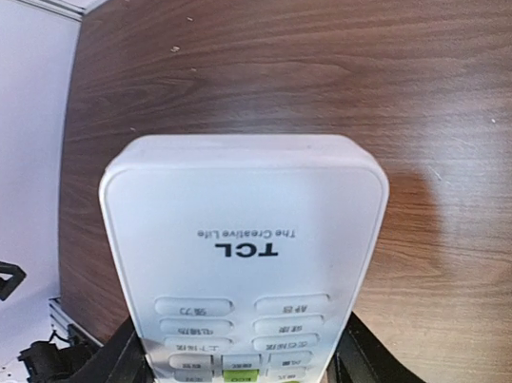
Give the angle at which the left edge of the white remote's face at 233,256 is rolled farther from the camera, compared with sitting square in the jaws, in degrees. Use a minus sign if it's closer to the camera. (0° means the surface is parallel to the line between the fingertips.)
-2
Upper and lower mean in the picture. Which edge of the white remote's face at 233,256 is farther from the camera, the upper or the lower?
Lower
